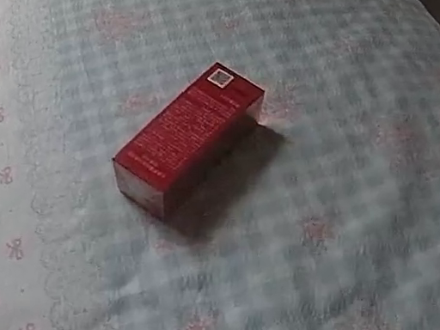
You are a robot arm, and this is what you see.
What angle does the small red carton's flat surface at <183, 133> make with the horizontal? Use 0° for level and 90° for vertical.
6°
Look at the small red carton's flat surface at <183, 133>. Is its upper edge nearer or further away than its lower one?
Further away
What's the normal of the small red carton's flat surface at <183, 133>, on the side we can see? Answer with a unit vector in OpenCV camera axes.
[0.07, -0.52, -0.85]
